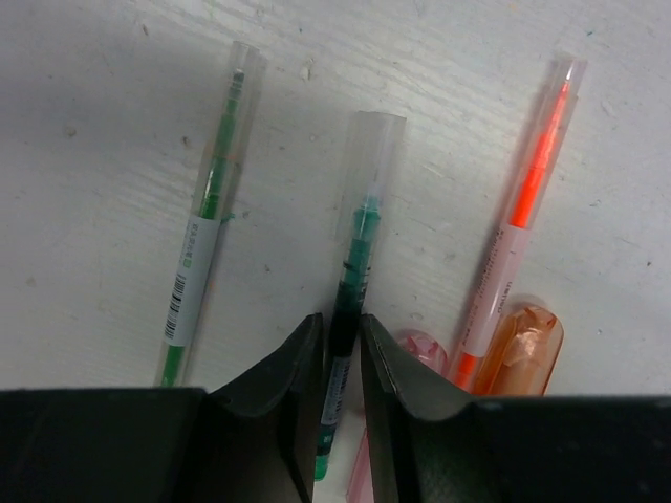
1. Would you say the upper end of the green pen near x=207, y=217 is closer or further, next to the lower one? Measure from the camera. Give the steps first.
Ends: upper x=252, y=47; lower x=165, y=386
Axis, lower to upper (right, down, forward): (0.33, -0.90, -0.28)
Result: closer
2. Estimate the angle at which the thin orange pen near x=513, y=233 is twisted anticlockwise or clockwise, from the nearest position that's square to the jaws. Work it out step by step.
Ends: upper x=575, y=57; lower x=458, y=387
Axis, lower to upper (right, down, forward): (0.23, -0.94, -0.25)
Fingers: (0.01, -0.76, 0.65)
Result: 17° clockwise
